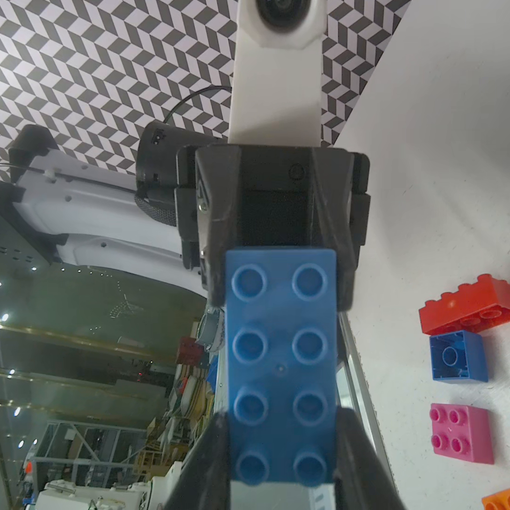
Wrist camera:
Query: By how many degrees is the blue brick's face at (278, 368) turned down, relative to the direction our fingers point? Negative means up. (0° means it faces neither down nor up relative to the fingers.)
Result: -31
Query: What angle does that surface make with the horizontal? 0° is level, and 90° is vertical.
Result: 67°
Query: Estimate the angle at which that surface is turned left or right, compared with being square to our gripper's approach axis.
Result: 4° left
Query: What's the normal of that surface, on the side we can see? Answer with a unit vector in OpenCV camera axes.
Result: (-0.09, -0.03, -1.00)
